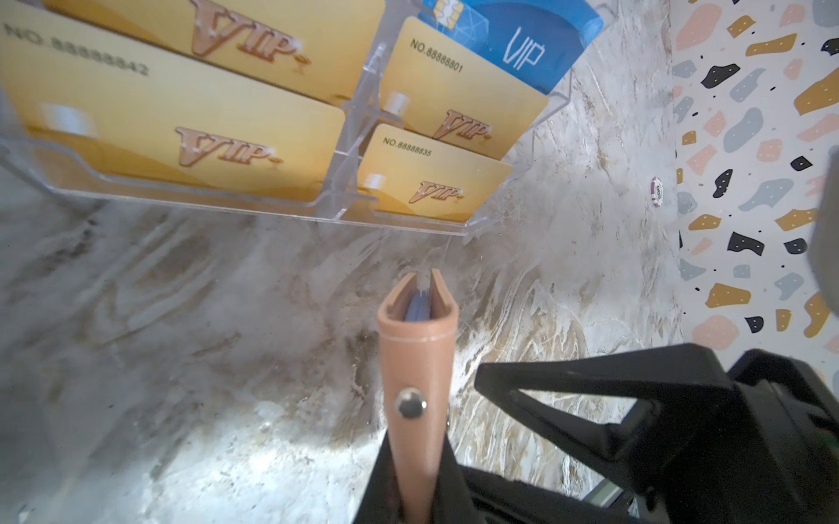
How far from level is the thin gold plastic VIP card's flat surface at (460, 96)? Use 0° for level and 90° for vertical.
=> 60 degrees.
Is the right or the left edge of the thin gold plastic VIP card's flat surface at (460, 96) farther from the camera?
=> Right.
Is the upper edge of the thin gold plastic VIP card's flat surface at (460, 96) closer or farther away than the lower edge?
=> Closer.
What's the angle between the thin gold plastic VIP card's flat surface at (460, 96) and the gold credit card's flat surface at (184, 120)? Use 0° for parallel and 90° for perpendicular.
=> 1 degree.
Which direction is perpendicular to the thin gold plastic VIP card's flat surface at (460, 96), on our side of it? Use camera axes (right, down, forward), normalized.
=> [0.30, 0.84, -0.46]
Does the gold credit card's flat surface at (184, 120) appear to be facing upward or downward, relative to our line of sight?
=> Down.
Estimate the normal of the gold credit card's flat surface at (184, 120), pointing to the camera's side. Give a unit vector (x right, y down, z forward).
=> [0.31, 0.83, -0.47]
